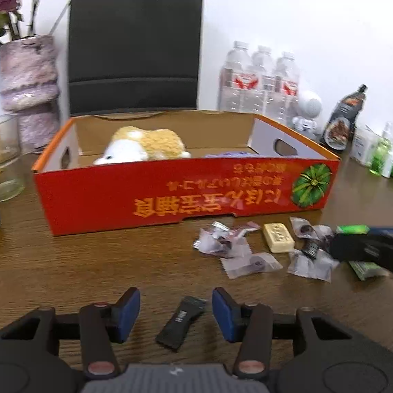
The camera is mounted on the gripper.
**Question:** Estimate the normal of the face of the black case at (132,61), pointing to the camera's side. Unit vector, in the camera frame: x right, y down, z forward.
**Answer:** (0.25, 0.47, -0.84)

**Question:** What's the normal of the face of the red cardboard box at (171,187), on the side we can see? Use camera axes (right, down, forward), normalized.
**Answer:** (0.27, 0.53, -0.80)

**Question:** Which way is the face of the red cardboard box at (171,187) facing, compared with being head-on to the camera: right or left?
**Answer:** right

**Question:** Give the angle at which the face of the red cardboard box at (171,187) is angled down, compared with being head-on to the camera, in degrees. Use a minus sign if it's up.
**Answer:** 31

